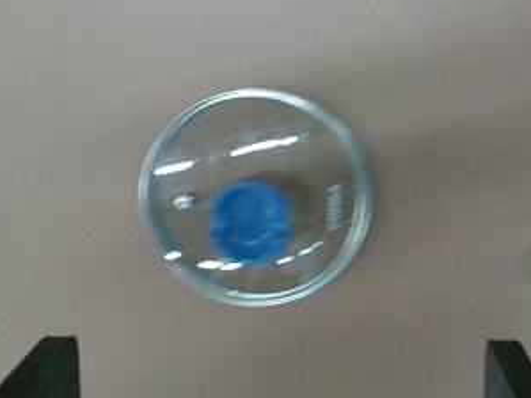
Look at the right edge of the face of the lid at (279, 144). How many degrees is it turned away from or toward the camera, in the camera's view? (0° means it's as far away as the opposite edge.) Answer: Toward the camera by 4 degrees
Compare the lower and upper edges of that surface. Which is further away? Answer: The lower edge
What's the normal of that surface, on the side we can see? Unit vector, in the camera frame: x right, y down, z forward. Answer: [-0.09, 0.32, -0.94]
